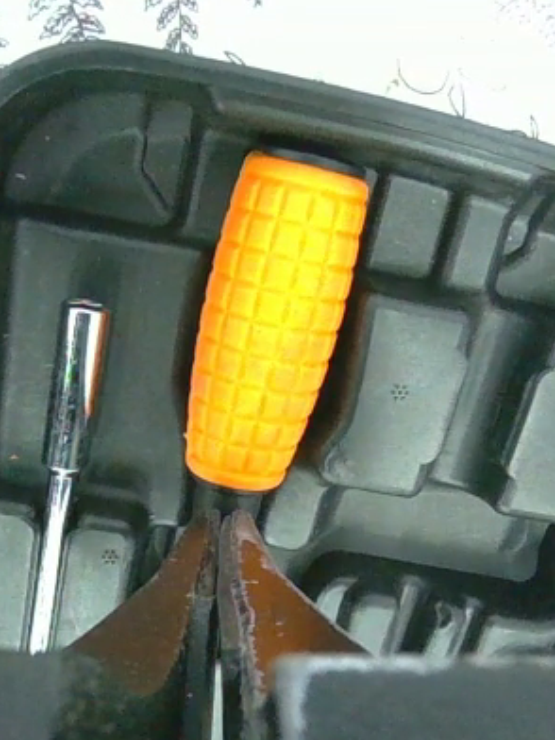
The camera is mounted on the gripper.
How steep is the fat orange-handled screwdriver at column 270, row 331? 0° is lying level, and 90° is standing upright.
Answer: 7°
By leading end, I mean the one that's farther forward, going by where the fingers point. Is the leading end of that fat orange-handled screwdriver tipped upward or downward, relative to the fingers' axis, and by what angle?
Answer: 55° upward
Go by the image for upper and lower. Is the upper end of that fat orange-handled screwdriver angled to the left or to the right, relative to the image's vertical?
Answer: to the right
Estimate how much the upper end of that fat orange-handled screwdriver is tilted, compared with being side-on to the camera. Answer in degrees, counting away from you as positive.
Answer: -7
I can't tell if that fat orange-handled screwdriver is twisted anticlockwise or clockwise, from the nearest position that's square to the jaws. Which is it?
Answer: clockwise
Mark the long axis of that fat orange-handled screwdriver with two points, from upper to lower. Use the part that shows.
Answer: column 314, row 160 and column 229, row 491
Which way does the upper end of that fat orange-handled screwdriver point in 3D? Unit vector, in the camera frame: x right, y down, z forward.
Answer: [0.25, -0.96, -0.16]
